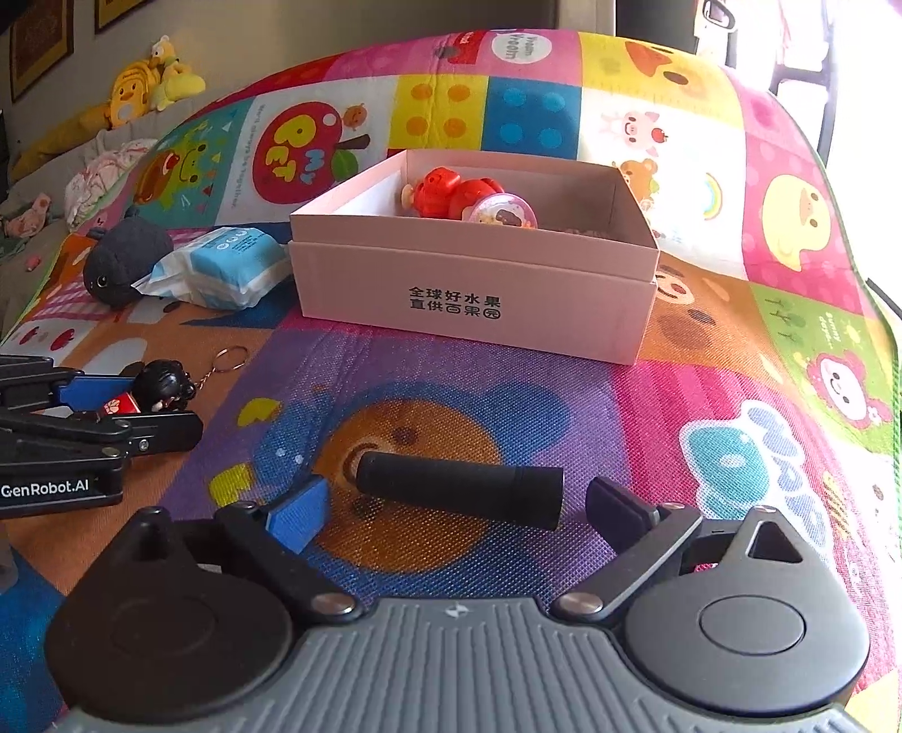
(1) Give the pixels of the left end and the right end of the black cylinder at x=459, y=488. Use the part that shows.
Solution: x=357, y=470 and x=562, y=502
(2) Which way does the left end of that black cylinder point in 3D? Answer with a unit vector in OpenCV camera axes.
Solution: [-0.89, -0.02, 0.45]
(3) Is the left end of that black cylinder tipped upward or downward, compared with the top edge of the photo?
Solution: upward
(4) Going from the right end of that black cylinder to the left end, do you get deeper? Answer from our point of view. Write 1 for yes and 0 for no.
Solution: 1
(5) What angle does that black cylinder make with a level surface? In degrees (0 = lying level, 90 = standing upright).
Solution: 15°
